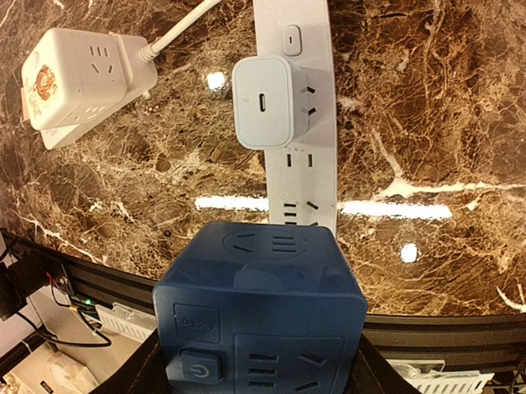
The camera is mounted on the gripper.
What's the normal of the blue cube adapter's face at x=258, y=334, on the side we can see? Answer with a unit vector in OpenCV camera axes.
x=-0.05, y=0.17, z=-0.98
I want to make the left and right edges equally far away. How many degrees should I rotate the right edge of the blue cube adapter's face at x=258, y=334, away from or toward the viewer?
turn it away from the viewer by 5 degrees
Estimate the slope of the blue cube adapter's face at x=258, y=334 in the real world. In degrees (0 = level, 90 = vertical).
18 degrees
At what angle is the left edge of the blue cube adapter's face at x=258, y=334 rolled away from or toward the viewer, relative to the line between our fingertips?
away by 4 degrees
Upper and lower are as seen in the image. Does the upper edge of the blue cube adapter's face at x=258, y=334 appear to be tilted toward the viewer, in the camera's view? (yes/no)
yes
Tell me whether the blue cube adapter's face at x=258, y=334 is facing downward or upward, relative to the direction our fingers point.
up
